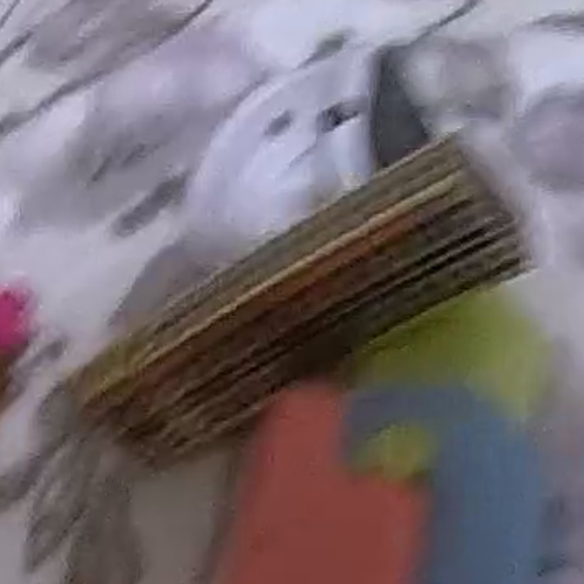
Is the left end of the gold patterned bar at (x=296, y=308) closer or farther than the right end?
Farther
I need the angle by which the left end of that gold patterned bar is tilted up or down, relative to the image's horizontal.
31° down
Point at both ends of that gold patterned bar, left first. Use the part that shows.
(x=95, y=439) and (x=505, y=191)
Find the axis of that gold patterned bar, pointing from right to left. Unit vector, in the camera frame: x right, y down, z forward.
[-0.77, 0.46, 0.44]
